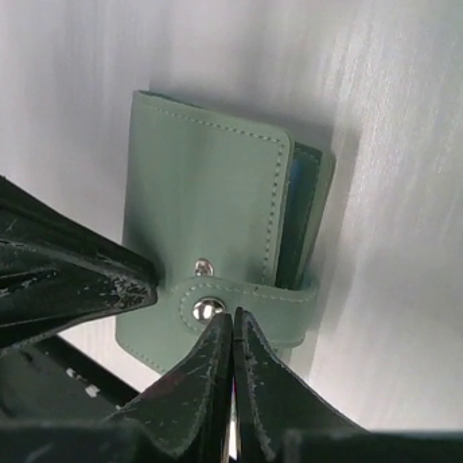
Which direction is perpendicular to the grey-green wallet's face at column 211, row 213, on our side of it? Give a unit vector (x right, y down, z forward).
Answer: x=-0.63, y=0.21, z=-0.75
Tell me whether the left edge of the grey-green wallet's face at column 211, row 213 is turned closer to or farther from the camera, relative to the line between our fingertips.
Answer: farther from the camera
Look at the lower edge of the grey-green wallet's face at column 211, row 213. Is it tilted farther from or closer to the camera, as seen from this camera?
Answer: farther from the camera
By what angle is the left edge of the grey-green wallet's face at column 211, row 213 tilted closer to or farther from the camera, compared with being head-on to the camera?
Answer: 42 deg farther from the camera
